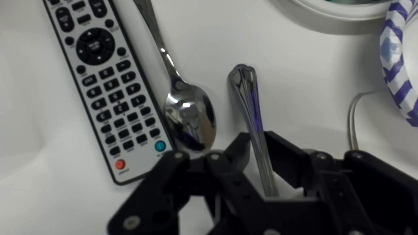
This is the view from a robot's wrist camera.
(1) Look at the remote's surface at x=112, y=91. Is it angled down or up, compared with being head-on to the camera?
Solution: Up.
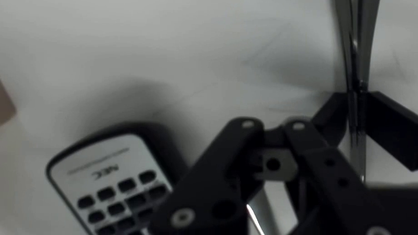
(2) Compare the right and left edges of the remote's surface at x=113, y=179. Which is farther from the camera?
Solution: Left.
